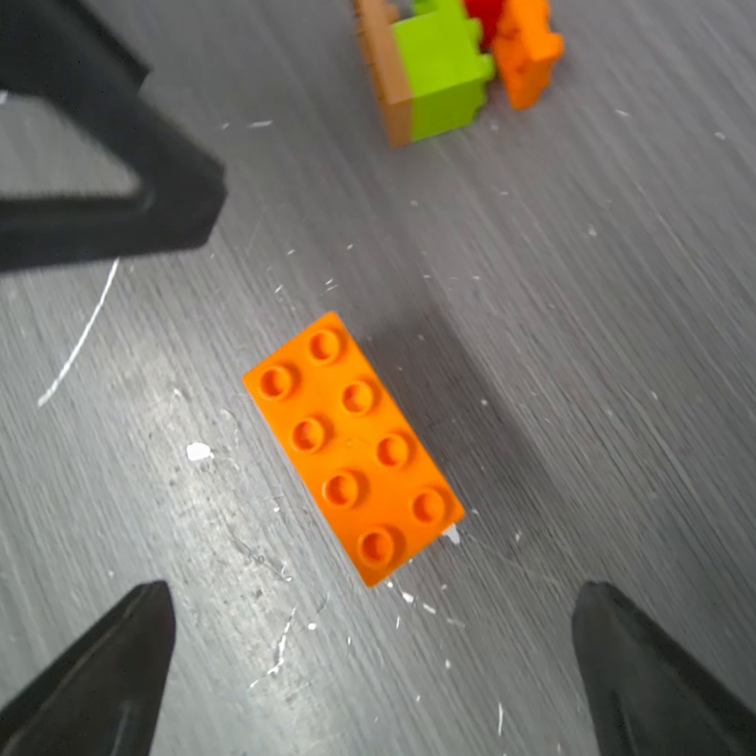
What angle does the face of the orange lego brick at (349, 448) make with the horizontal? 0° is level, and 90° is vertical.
3°
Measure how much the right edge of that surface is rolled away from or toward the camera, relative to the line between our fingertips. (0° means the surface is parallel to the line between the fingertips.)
toward by 2°
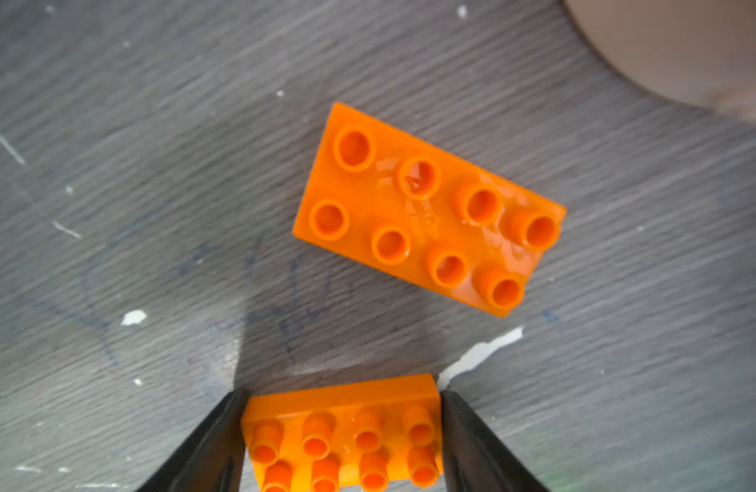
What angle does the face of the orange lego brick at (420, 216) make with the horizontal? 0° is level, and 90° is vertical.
2°
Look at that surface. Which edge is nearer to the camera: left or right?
left
